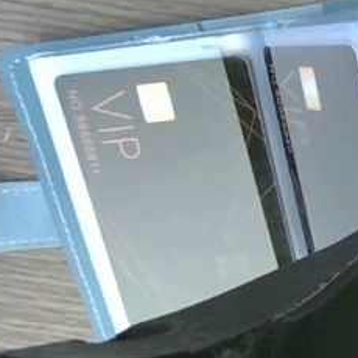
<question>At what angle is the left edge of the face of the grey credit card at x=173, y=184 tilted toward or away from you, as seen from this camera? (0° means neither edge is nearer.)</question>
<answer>away by 40°</answer>
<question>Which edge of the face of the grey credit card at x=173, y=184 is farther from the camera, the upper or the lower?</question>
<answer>lower</answer>
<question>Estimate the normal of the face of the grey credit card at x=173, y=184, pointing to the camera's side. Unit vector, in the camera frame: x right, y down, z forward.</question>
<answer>[-0.61, 0.33, -0.72]</answer>
